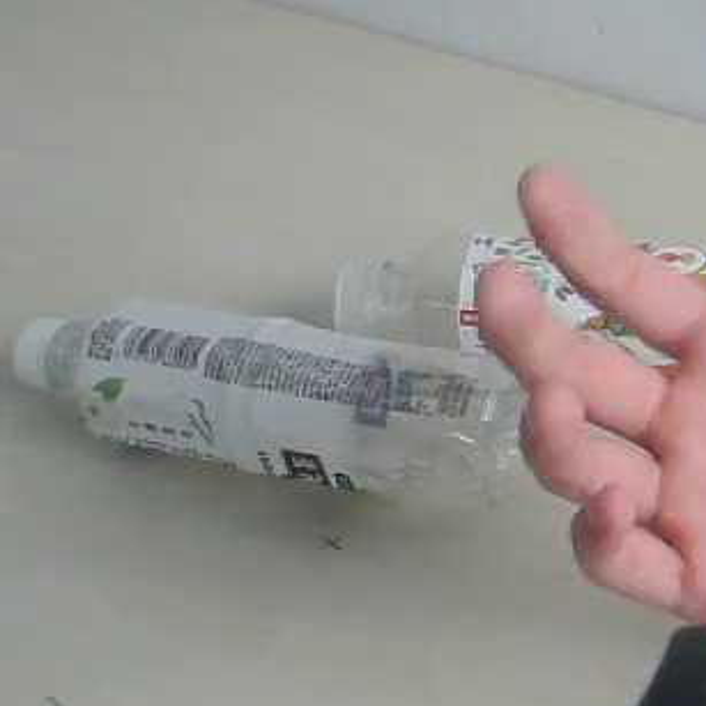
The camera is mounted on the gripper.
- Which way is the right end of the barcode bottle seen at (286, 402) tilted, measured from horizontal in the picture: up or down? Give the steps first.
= Ends: right (518, 451); left (16, 343)
Result: Down
